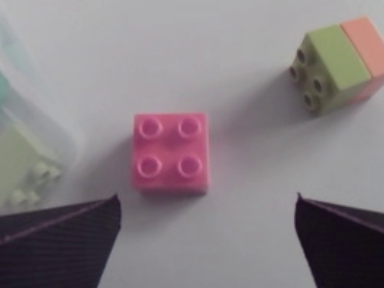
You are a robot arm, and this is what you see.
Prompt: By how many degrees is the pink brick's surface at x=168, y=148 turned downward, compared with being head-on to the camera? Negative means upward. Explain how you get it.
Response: Normal (right, down, forward): x=0.02, y=-0.22, z=-0.98
Result: -12

